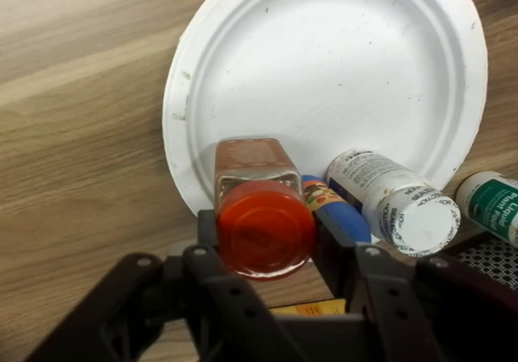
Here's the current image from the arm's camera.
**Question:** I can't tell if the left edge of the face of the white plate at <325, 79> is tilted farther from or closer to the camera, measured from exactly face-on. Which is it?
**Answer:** closer

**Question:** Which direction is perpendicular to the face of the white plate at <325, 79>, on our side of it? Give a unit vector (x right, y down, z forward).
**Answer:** (0.24, 0.36, -0.90)

